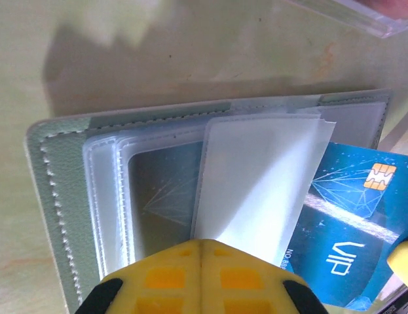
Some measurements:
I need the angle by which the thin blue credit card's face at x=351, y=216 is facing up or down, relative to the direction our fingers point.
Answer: Up by 5°.
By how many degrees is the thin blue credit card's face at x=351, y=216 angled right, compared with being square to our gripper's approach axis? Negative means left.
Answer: -7
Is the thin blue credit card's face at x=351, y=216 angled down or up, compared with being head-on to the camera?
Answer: Down.
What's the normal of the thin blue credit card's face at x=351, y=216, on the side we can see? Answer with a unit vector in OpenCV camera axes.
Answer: x=-0.13, y=0.41, z=-0.90
